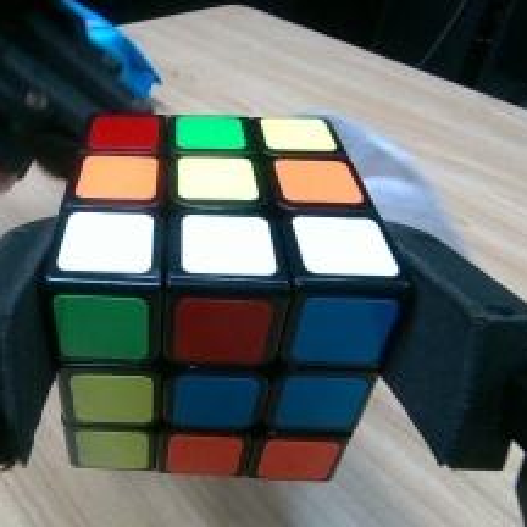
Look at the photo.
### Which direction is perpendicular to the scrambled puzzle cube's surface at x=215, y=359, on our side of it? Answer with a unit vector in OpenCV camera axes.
x=0.14, y=0.63, z=-0.76

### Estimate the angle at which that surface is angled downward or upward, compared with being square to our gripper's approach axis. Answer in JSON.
{"direction": "down", "degrees": 18}

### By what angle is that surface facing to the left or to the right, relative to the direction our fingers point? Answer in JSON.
{"direction": "left", "degrees": 1}

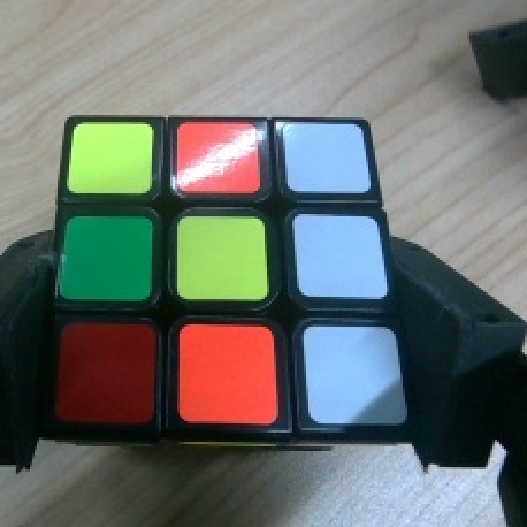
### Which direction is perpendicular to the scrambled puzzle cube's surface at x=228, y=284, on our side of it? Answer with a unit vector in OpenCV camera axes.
x=0.16, y=-0.35, z=-0.92

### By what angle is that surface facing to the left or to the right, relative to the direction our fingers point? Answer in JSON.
{"direction": "left", "degrees": 1}

